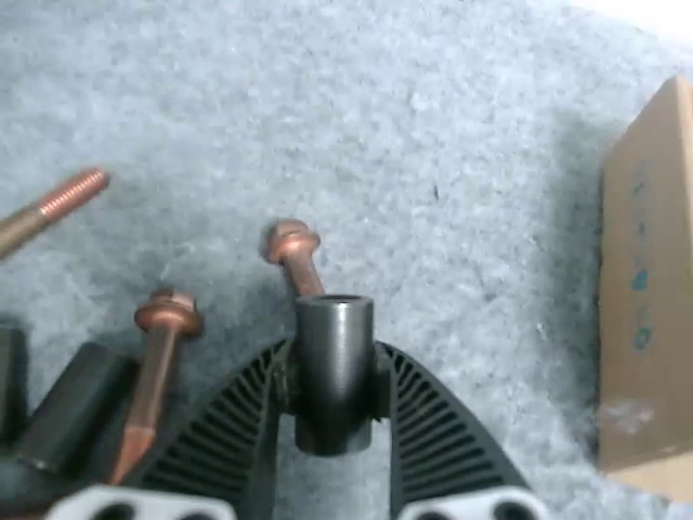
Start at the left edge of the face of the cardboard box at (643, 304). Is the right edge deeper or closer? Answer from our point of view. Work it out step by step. Normal (right, down, forward): [-0.95, -0.32, 0.06]
Result: closer
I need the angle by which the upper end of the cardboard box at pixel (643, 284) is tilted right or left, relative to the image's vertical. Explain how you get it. Ends: upper (647, 81); lower (637, 492)
Result: 1° right
